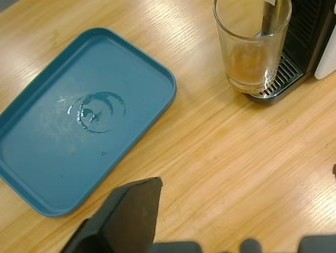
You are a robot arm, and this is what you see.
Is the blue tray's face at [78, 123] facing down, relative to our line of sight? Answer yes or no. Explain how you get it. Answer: Normal (right, down, forward): (-0.27, -0.44, -0.86)
Result: No
